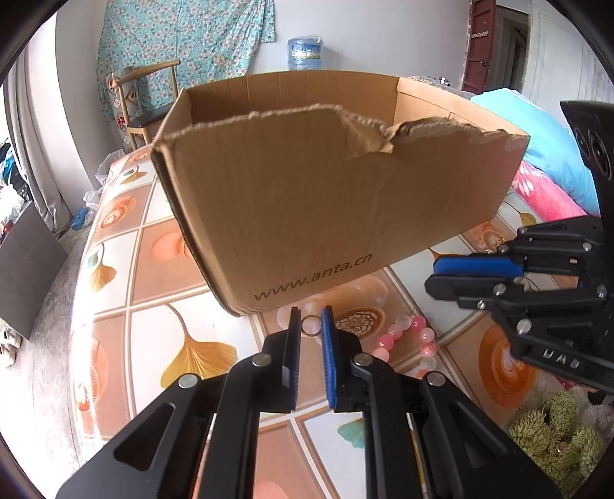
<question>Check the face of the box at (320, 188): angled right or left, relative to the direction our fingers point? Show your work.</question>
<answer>Normal (right, down, forward): x=0.38, y=0.70, z=-0.60
Fingers: x=-0.01, y=-0.23, z=0.97
Result: Right.</answer>
